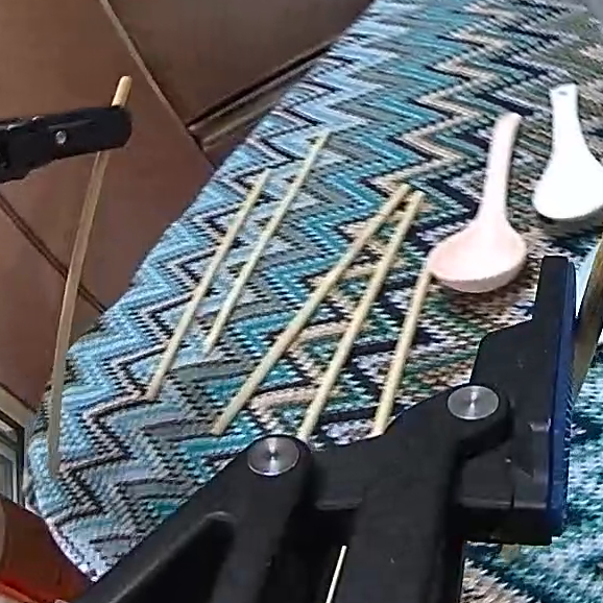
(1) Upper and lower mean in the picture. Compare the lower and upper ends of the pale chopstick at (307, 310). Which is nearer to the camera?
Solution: lower
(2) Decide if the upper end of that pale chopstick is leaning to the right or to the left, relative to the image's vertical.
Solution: right
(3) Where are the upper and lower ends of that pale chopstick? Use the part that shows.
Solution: (405, 185) and (215, 435)
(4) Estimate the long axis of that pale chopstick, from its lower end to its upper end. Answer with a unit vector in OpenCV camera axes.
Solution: x=0.62, y=-0.77, z=0.15
